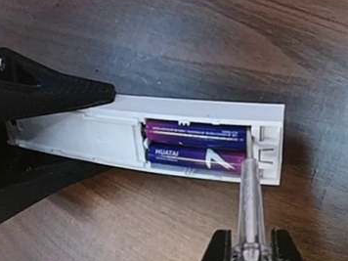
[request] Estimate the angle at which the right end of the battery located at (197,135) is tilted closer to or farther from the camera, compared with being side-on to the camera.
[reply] 15 degrees closer to the camera
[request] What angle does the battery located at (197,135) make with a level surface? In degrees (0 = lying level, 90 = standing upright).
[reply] 5 degrees
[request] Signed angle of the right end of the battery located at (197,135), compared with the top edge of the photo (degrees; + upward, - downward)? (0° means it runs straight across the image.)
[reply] -5
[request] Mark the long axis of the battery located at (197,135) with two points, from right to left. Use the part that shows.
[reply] (249,139) and (144,130)
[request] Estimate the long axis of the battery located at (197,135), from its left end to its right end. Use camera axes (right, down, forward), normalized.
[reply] [0.94, 0.08, -0.33]
